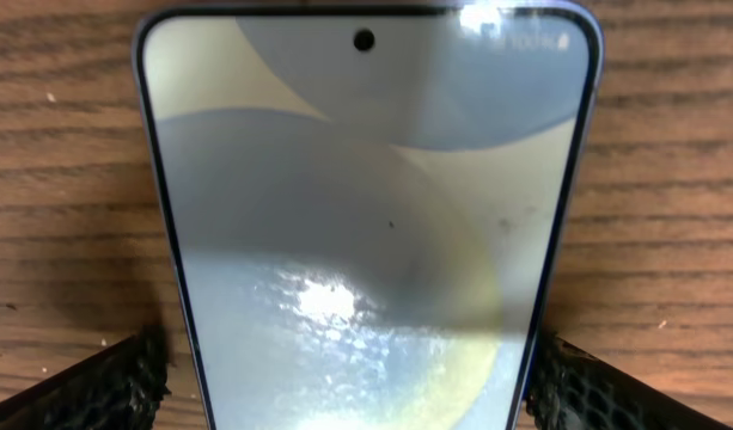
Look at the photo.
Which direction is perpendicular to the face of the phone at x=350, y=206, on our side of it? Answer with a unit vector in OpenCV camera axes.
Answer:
(0.03, 0.39, -0.92)
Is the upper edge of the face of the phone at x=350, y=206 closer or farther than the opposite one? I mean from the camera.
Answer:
closer
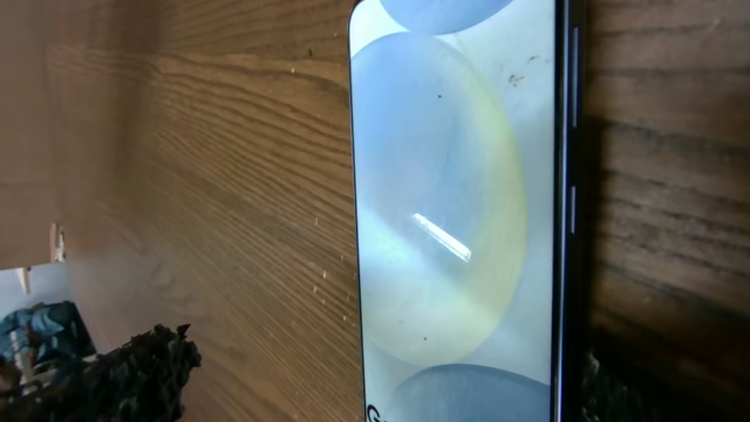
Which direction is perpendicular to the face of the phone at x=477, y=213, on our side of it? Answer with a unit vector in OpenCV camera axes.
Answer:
(-0.67, 0.13, -0.73)
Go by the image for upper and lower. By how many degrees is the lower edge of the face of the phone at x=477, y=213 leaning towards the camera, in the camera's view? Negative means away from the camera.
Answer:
-9
